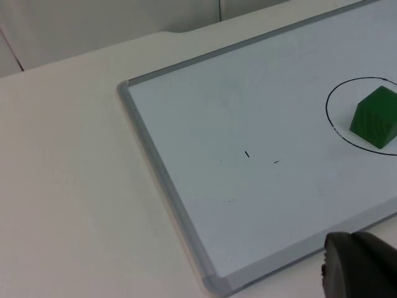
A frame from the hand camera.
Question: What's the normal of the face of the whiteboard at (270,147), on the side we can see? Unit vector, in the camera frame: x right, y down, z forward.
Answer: x=-0.10, y=-0.67, z=-0.74

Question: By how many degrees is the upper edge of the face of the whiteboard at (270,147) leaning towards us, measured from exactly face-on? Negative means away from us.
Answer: -42

